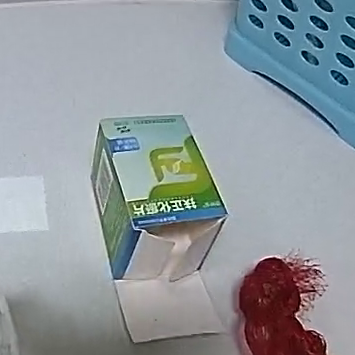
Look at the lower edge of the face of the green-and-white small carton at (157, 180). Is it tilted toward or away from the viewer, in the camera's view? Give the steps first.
Normal (right, down, forward): [0.16, -0.66, -0.73]
Result: Toward
